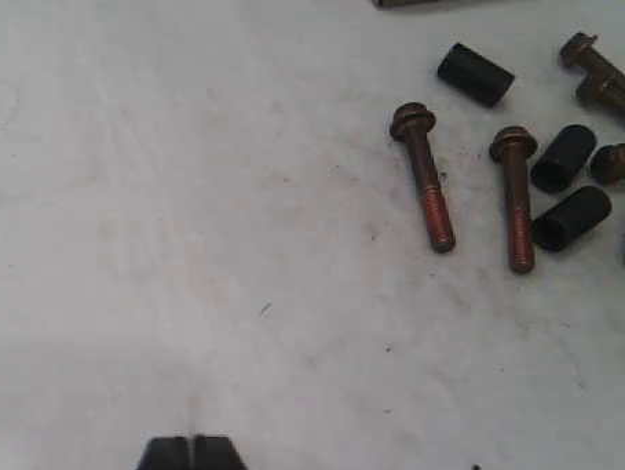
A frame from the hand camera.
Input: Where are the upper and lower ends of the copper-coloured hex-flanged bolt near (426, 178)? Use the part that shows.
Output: (406, 103) and (446, 252)
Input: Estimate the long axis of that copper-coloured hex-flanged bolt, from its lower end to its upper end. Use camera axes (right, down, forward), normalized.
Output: x=-0.15, y=-0.84, z=0.52
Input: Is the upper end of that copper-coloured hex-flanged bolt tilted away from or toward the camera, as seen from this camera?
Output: away
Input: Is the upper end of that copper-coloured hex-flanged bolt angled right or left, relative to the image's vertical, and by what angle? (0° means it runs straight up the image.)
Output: left by 15°
